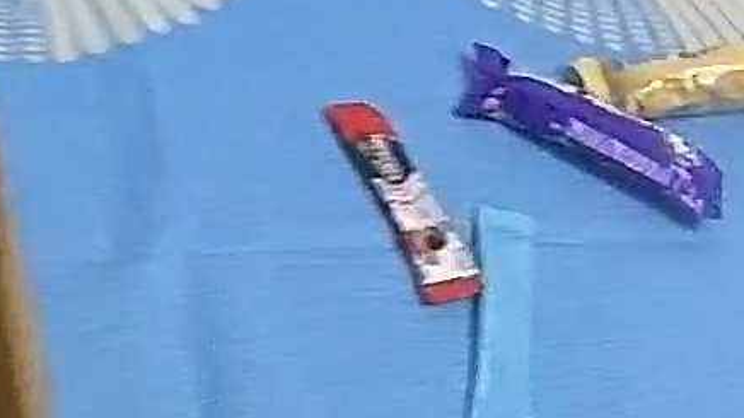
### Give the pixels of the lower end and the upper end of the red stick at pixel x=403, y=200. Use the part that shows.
x=461, y=306 and x=344, y=96

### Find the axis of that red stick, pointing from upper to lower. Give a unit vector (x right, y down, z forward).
[0.39, 0.73, -0.55]

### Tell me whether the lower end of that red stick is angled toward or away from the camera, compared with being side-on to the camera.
Toward the camera.

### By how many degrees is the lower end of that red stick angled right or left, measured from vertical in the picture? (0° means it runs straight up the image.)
29 deg right.

